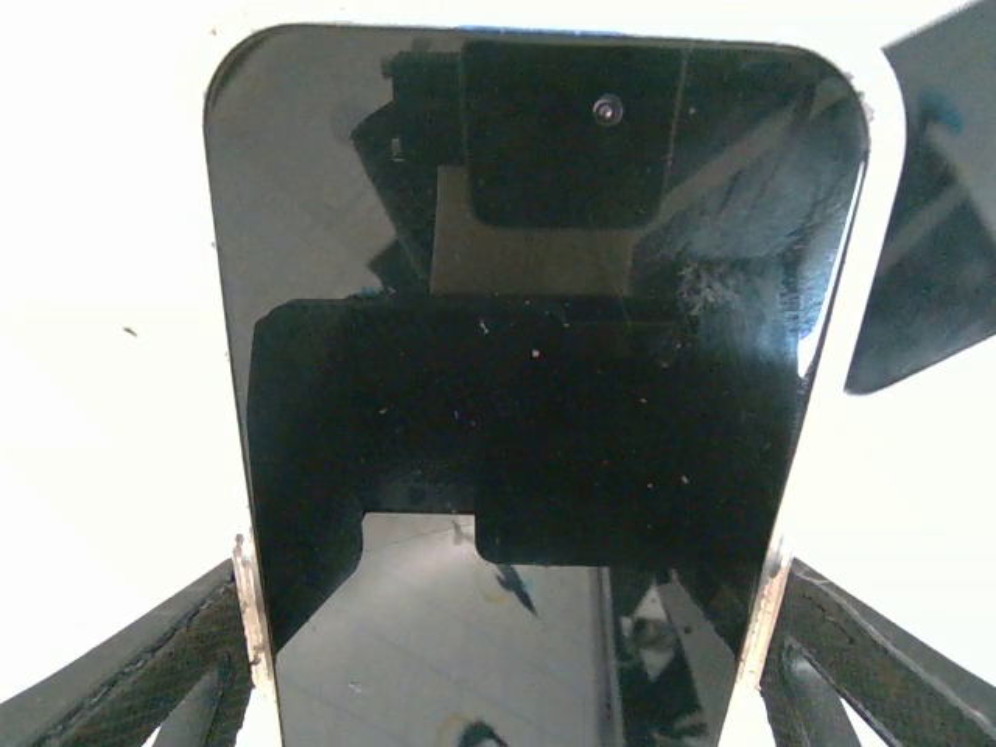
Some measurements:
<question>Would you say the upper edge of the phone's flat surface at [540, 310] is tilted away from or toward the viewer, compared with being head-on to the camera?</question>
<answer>Toward the viewer.</answer>
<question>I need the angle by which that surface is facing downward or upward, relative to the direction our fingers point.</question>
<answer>7 degrees upward.</answer>
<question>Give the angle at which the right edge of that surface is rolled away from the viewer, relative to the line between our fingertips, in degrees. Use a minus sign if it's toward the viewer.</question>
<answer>-4</answer>
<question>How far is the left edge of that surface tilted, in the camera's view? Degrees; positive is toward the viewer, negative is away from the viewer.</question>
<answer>-1</answer>
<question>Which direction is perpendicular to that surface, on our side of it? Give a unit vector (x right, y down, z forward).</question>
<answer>x=-0.08, y=0.35, z=-0.93</answer>
